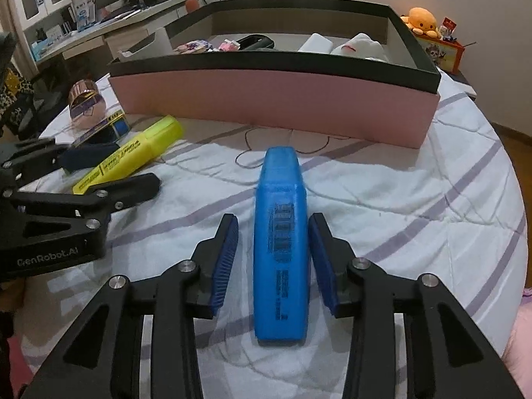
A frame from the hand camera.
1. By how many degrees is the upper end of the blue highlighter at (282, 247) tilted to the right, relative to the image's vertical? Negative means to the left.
0
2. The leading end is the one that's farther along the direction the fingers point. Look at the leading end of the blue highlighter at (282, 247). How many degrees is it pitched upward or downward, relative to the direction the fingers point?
upward by 38°
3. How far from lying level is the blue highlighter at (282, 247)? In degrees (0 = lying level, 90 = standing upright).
6°
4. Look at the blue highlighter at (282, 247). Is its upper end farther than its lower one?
yes
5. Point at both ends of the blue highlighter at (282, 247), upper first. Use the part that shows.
(281, 146) and (281, 346)
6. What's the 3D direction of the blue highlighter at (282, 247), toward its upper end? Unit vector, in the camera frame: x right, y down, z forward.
(0.03, -0.88, 0.46)
